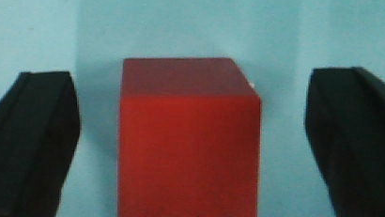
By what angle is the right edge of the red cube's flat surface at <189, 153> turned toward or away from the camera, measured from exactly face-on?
Away by 7 degrees.
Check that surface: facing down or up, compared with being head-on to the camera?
Down.
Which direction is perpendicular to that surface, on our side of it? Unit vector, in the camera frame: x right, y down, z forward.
[0.12, 0.32, -0.94]
